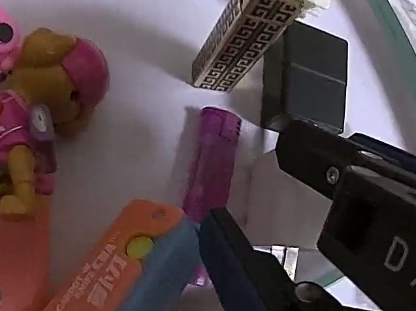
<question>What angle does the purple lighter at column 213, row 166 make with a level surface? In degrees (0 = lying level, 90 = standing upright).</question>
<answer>3°</answer>
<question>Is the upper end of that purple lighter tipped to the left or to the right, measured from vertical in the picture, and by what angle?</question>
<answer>Right by 13°</answer>
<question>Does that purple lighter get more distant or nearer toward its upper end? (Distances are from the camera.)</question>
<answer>More distant</answer>
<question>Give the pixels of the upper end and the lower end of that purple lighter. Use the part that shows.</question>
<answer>column 224, row 109 and column 199, row 223</answer>
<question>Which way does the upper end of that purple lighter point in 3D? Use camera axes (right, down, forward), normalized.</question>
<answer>(0.21, -0.94, 0.26)</answer>
